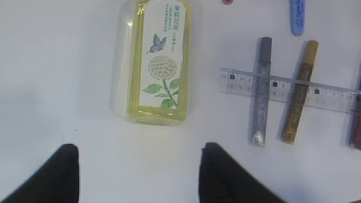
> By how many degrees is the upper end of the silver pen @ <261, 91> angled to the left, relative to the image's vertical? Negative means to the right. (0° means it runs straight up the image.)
-4
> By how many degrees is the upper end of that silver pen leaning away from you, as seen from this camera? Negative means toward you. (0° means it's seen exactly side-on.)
17
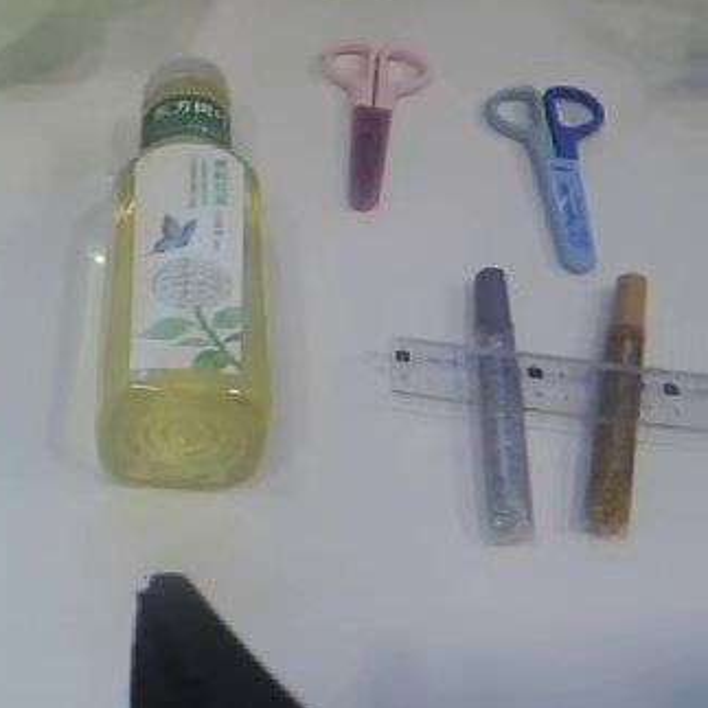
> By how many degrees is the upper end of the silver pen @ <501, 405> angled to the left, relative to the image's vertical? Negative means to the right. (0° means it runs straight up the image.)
5
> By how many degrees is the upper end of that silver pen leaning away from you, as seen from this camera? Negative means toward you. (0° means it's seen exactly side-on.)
38
